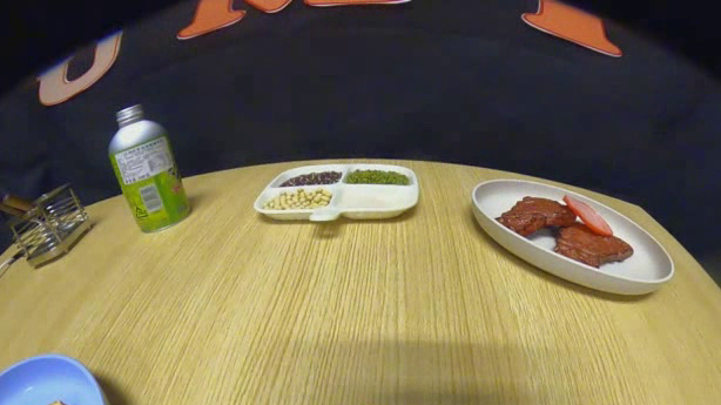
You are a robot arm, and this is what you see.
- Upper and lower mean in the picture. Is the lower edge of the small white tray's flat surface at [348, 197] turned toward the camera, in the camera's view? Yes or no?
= yes
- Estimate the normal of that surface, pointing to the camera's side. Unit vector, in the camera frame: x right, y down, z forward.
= x=-0.04, y=-0.91, z=-0.41
